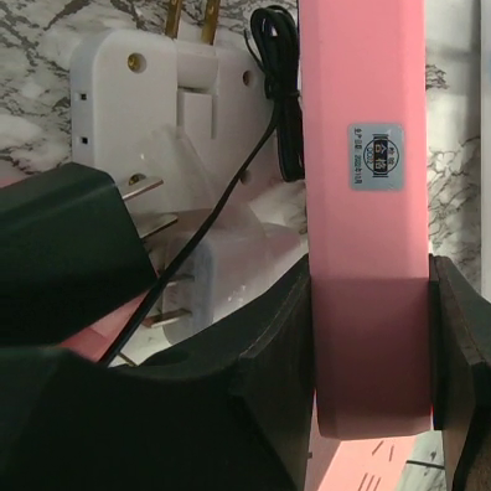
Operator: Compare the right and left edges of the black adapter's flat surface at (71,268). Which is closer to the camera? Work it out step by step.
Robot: Normal (right, down, forward): (0.63, 0.23, -0.74)
Result: The left edge.
